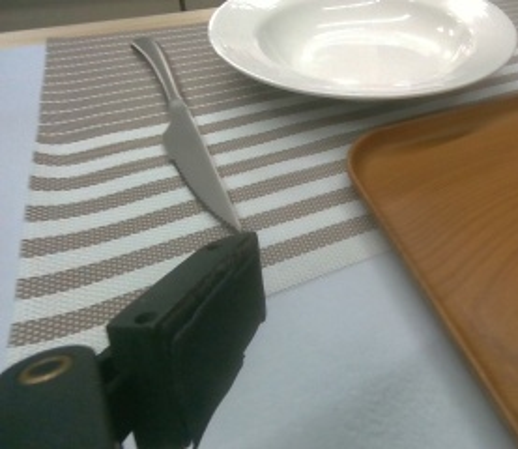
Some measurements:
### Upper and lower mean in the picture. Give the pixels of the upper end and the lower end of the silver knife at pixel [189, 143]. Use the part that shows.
[149, 37] and [224, 236]

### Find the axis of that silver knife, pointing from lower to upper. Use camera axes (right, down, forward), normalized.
(-0.29, -0.67, 0.68)

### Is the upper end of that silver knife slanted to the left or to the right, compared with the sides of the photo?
left

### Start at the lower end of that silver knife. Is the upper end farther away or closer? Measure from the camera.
farther away

